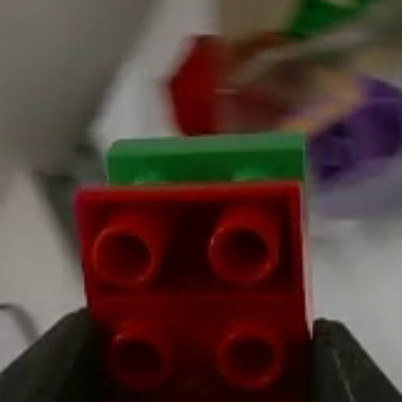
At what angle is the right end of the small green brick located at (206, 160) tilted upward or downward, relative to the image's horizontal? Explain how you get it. Ends: right (304, 154); left (107, 167)
Result: 4° upward
